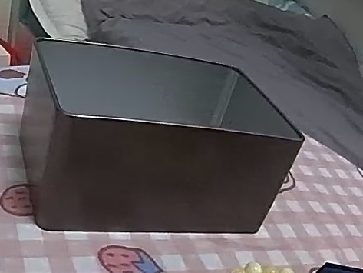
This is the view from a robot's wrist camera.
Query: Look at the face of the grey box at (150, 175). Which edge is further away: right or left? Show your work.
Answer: Normal (right, down, forward): (0.35, 0.54, -0.76)
Result: The right edge
